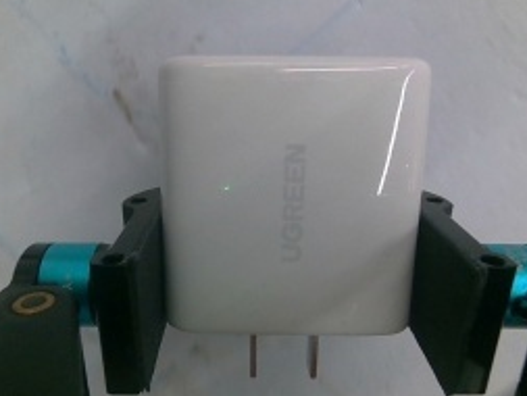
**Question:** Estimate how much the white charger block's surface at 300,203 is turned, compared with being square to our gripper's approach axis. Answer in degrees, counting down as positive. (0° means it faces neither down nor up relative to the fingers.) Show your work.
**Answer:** Normal (right, down, forward): x=0.04, y=0.21, z=-0.98
Fingers: x=-0.05, y=-0.26, z=0.96
Result: -3

